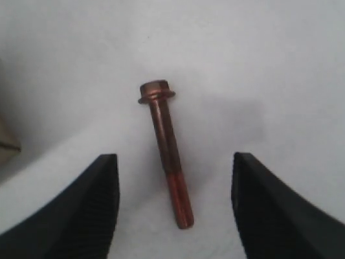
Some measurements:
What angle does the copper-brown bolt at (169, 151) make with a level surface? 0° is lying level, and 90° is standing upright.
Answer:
2°
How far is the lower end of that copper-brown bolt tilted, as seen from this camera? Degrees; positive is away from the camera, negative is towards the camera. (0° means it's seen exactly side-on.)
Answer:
4
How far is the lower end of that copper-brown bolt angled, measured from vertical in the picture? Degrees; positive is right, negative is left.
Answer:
13
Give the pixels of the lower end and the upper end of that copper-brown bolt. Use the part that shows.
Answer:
(187, 228) and (152, 81)
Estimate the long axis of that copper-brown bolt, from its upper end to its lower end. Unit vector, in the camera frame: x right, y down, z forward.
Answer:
[0.23, 0.97, 0.00]
